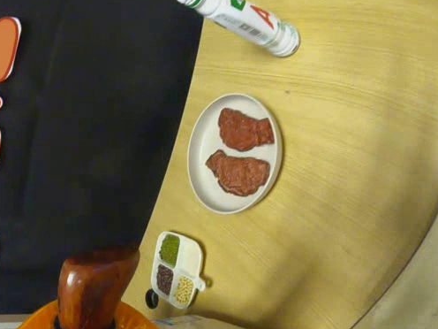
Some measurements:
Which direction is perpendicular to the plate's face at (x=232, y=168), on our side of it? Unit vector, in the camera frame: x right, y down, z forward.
[-0.72, -0.08, -0.69]
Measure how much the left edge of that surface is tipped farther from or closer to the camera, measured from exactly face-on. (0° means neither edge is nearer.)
44° farther.
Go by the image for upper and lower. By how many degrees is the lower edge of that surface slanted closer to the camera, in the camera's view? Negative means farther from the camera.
5
